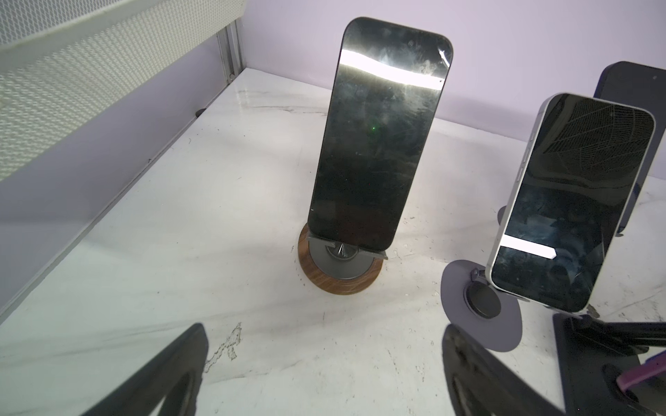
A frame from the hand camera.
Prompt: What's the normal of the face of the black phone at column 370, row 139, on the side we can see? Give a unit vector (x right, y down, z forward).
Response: (-0.07, 0.33, -0.94)

